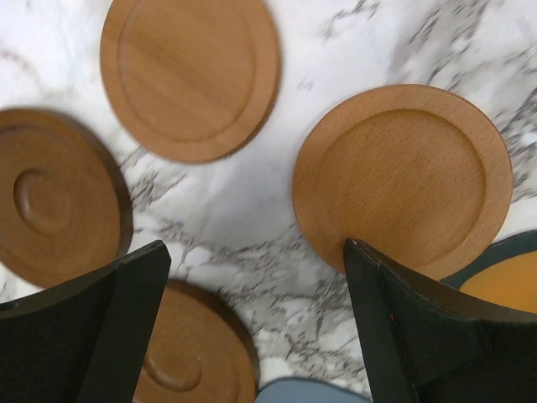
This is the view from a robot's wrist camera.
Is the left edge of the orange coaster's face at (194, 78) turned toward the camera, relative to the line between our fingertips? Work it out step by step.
Normal (right, down, forward): [-0.25, 0.24, -0.94]
Line between the fingertips: [1.00, -0.01, 0.00]
Result: No
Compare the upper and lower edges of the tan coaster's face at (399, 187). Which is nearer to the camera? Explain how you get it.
Normal (right, down, forward): [-0.24, 0.24, -0.94]
Result: The upper edge
